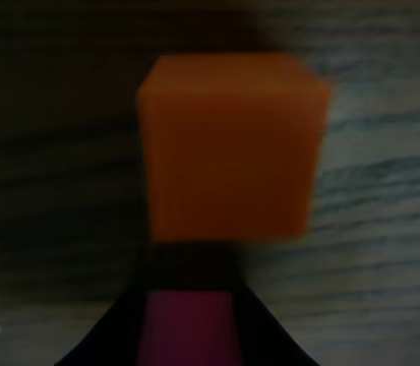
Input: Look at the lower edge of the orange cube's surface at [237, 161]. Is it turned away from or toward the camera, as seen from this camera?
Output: Away
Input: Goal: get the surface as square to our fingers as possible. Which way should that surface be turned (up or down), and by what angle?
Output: Turn it 3° up
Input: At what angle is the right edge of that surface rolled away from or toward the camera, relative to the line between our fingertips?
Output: 0°
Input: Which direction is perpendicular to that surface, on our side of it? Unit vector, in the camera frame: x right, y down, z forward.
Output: (0.00, 0.49, -0.87)
